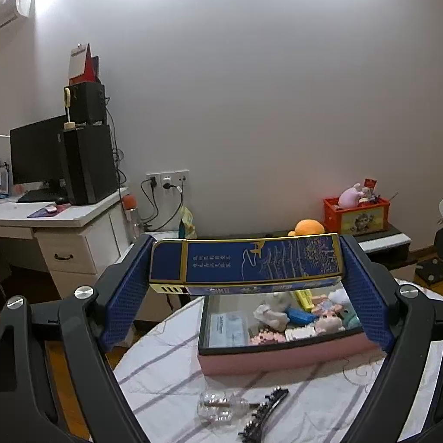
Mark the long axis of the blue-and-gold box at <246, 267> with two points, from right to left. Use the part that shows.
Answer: <342, 259> and <149, 266>
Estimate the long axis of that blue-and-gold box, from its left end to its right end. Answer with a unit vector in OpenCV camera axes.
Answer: x=0.99, y=-0.03, z=-0.11
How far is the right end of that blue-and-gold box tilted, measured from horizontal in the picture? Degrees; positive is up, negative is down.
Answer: 2
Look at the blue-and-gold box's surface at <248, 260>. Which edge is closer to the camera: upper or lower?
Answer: lower
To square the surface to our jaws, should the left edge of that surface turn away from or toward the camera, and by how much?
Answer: turn it toward the camera by 3 degrees
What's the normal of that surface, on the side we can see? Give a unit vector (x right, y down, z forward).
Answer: x=-0.11, y=-0.41, z=-0.91
